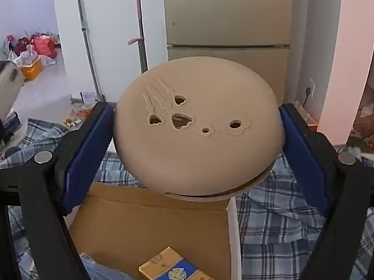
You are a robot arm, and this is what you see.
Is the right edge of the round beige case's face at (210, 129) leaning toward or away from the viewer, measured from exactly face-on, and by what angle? 1 degree toward the viewer
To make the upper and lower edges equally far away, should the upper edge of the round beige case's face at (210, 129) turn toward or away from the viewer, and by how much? turn it 34 degrees toward the viewer
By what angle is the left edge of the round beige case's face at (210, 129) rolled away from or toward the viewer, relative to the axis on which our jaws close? 4 degrees away from the viewer
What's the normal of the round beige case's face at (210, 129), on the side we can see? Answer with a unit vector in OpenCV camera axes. [-0.08, -0.53, -0.85]
